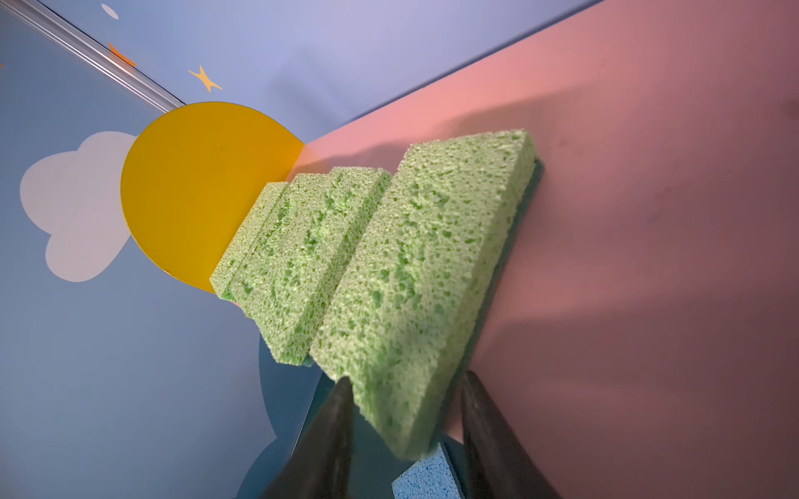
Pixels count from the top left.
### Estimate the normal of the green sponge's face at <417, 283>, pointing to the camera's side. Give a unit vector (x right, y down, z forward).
[-0.61, -0.38, -0.69]

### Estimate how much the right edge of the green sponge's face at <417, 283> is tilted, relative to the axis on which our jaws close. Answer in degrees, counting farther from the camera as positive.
-38

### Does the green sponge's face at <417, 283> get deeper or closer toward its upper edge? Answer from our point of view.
Deeper

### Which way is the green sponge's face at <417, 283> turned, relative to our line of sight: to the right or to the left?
To the left

